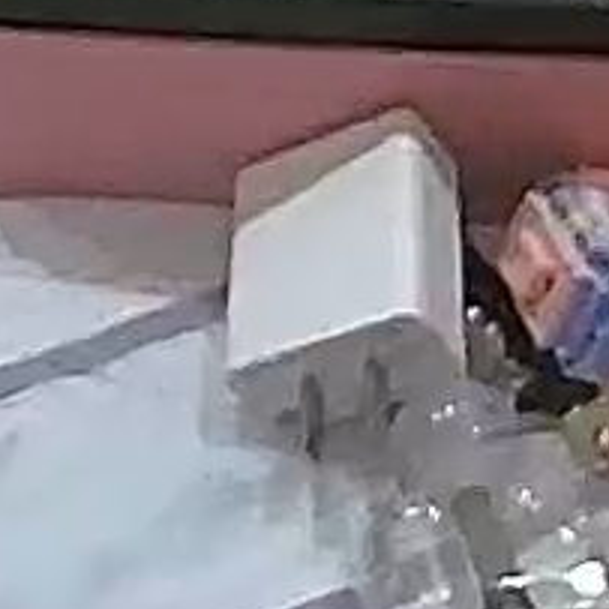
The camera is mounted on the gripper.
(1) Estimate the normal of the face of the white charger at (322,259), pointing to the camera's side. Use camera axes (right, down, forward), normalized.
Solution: x=-0.49, y=-0.54, z=-0.68
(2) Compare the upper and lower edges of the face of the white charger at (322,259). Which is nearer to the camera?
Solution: Lower
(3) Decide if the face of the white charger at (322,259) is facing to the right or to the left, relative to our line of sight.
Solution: Left
